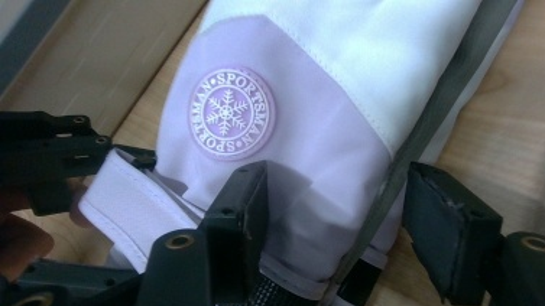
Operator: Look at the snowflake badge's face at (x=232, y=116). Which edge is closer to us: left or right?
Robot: The right edge.
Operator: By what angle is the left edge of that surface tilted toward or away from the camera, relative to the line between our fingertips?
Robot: 13° away from the camera.
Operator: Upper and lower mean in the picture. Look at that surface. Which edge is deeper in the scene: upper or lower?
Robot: The upper edge.
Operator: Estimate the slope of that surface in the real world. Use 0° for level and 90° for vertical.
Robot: 22°.
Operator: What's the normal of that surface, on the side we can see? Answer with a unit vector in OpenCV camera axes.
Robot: [-0.33, -0.14, -0.93]
